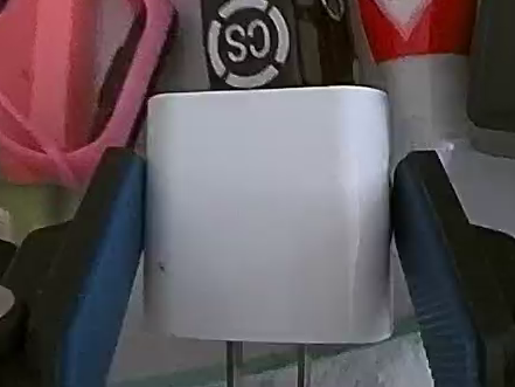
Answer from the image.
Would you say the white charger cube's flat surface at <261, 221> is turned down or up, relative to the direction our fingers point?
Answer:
Up
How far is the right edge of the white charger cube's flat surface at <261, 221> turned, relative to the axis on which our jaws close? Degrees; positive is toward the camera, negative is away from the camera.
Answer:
12
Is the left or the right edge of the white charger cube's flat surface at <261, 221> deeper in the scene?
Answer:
Left
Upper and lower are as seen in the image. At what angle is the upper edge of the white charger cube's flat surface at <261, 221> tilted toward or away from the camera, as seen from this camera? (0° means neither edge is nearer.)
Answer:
5° away
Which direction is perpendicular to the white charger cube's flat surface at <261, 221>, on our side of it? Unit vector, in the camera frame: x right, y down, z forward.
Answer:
x=-0.21, y=-0.12, z=-0.97
